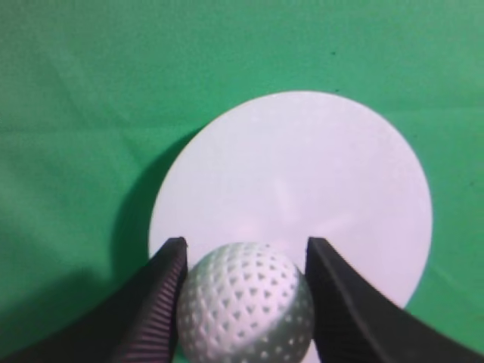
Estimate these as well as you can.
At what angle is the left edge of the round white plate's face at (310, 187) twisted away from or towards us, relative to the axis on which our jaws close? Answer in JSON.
{"direction": "towards", "degrees": 4}

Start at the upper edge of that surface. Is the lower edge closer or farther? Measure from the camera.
farther

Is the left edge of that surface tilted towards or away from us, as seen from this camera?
towards

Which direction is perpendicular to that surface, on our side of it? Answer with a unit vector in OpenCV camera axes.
[0.07, 0.17, -0.98]

